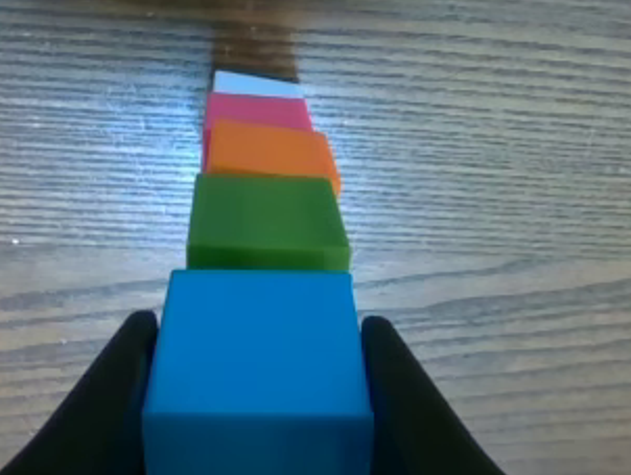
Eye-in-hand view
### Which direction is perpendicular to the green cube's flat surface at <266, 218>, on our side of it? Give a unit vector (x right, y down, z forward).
(0.06, -0.85, -0.53)

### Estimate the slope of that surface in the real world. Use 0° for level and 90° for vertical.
87°

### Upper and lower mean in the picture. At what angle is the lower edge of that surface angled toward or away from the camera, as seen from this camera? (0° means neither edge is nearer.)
Toward by 59°

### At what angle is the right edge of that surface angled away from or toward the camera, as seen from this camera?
Away by 3°

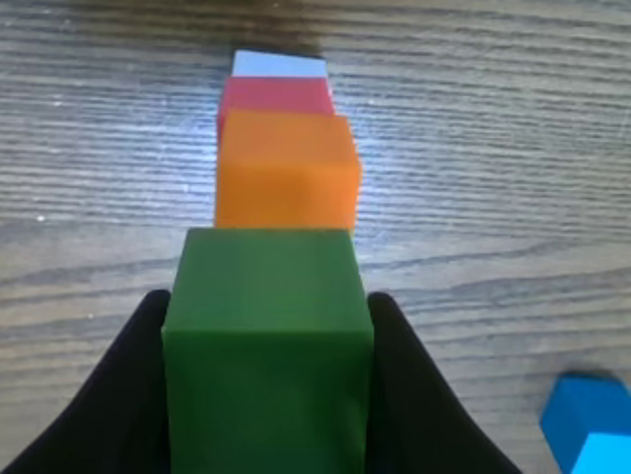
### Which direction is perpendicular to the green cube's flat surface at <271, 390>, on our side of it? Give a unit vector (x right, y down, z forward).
(0.07, 0.39, -0.92)

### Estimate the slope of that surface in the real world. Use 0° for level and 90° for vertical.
9°

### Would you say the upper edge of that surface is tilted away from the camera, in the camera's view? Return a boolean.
False

